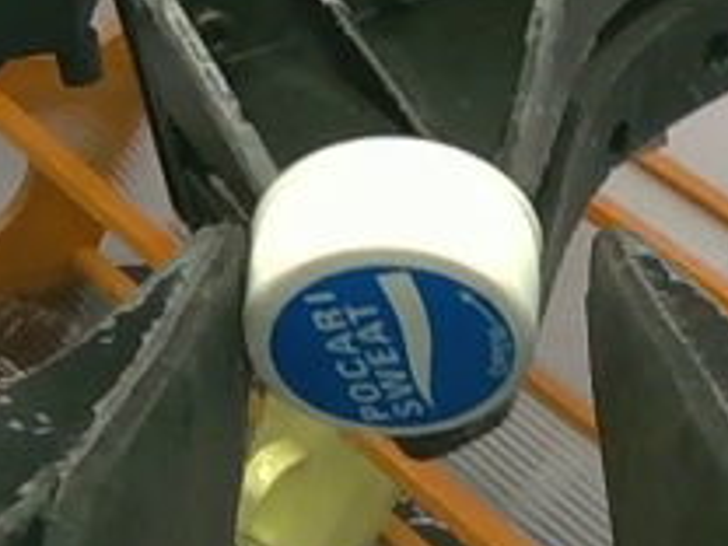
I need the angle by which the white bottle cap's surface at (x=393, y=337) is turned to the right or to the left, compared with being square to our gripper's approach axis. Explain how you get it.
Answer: Normal (right, down, forward): (-0.07, 0.62, -0.78)
Fingers: (0.03, -0.85, 0.53)
Result: 2° to the left.
